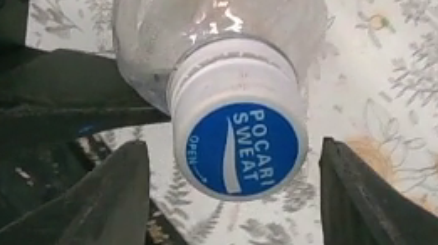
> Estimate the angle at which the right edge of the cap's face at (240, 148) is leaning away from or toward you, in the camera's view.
2° away
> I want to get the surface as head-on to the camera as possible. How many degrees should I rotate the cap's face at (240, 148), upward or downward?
turn it 32° up
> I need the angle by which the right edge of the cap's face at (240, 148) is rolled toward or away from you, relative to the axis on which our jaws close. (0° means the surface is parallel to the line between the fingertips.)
2° away
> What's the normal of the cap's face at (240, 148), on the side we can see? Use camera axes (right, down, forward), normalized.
x=-0.01, y=0.50, z=-0.87
